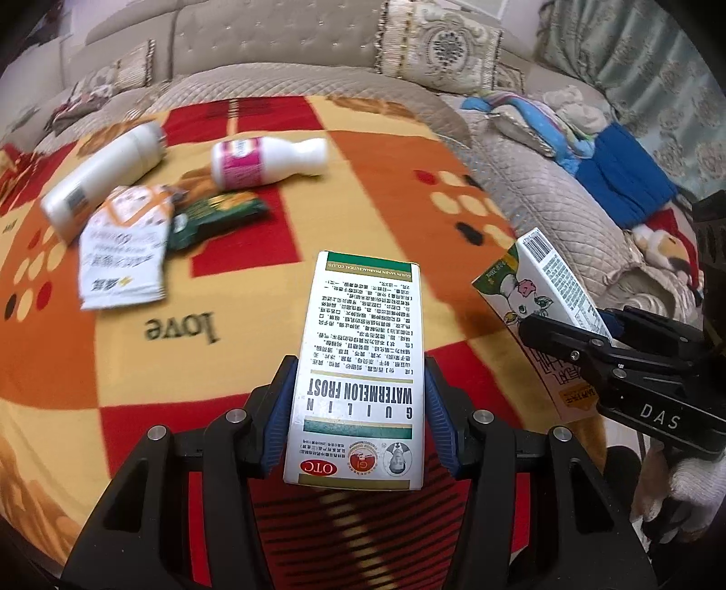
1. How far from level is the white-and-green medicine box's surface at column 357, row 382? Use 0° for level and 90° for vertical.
5°.
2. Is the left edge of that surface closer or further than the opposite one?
Closer.
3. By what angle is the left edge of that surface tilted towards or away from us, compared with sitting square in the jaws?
Towards us by 7°.
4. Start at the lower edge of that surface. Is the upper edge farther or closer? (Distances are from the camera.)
Farther.
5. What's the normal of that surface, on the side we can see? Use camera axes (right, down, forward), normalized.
[0.16, -0.47, -0.87]
